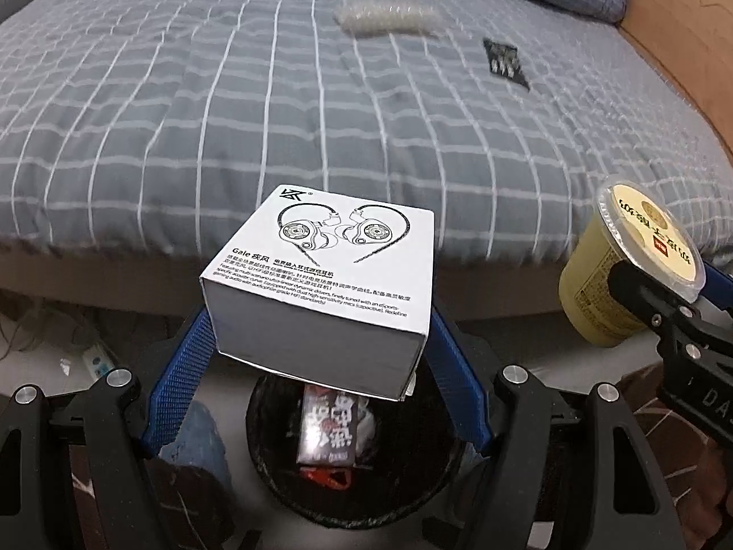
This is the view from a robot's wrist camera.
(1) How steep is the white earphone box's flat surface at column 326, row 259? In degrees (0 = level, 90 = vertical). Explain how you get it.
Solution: Normal (right, down, forward): (0.13, -0.74, -0.66)
Up: (0.21, -0.46, -0.86)
Result: 20°.
